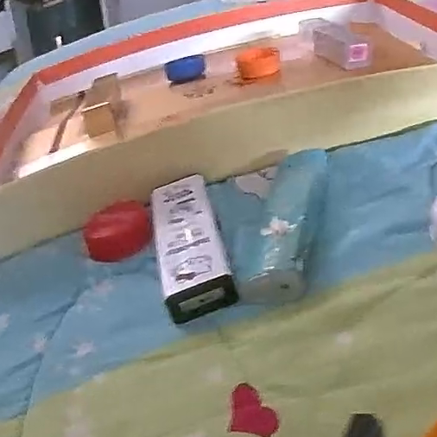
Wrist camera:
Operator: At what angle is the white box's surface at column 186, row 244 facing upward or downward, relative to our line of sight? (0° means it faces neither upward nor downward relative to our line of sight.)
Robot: 55° up
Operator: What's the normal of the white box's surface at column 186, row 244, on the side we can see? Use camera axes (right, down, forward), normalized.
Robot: [-0.27, -0.81, -0.52]
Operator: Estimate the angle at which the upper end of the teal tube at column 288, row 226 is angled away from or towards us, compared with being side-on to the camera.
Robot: 54° away
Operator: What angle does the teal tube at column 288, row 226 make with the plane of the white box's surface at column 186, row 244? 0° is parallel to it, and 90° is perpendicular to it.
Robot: 1°
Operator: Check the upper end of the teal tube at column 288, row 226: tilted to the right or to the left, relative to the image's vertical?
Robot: right
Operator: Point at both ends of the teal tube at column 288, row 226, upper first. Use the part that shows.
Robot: column 309, row 146 and column 270, row 308
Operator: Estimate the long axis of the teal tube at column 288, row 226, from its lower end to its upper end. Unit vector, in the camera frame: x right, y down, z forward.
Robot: [0.24, -0.59, 0.77]
